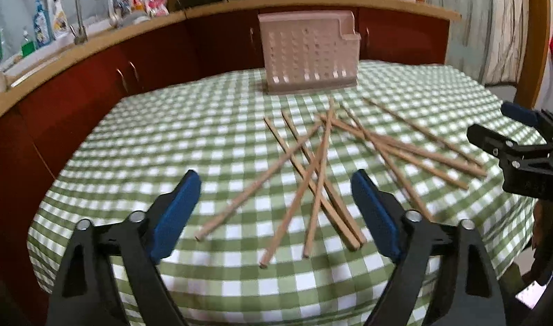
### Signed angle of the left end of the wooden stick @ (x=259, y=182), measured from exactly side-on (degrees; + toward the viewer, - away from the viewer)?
29

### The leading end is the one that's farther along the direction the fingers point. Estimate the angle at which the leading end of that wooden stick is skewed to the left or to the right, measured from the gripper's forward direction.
to the right by 40 deg

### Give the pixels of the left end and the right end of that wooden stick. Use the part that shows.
(x=196, y=238) and (x=321, y=122)

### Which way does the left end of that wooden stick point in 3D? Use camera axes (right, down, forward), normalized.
[-0.62, 0.59, -0.52]

